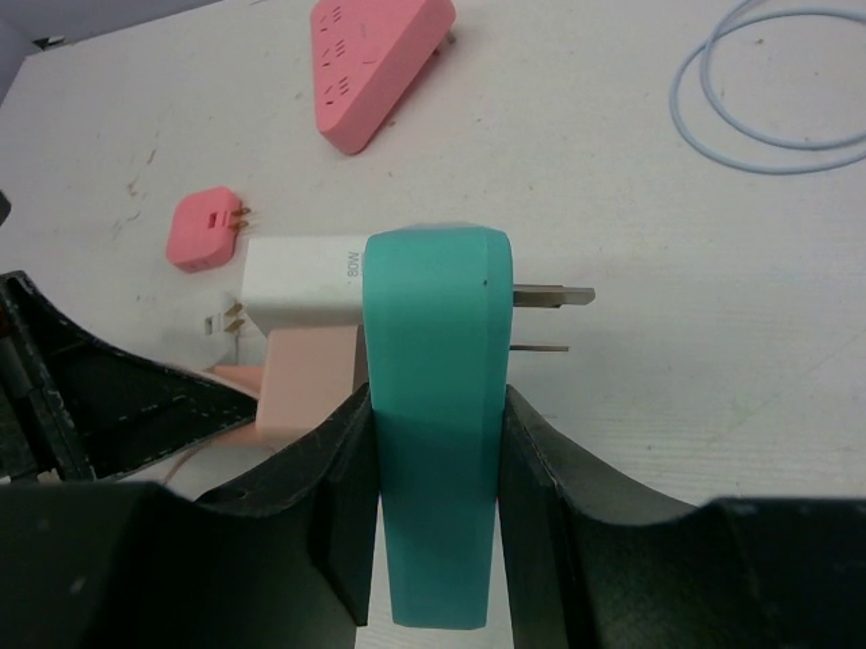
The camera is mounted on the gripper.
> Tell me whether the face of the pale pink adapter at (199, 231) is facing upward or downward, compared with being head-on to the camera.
up
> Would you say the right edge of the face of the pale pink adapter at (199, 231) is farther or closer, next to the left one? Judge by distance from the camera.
closer
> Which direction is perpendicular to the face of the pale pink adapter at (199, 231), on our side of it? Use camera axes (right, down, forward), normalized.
(-0.33, -0.36, -0.87)
